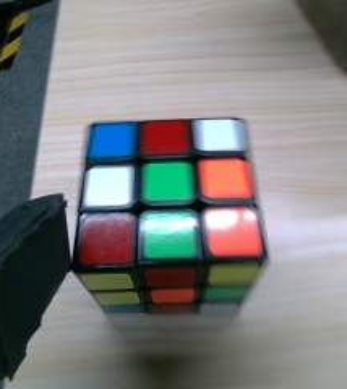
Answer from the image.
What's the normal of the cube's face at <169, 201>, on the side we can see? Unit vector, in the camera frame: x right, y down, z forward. x=-0.05, y=-0.48, z=-0.87
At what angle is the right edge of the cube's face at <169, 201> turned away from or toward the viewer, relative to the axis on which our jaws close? 1 degree toward
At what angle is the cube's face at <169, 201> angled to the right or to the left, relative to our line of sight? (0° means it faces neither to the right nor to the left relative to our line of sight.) 4 degrees left
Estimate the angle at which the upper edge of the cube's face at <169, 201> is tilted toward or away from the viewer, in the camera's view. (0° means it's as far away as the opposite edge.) 28 degrees away
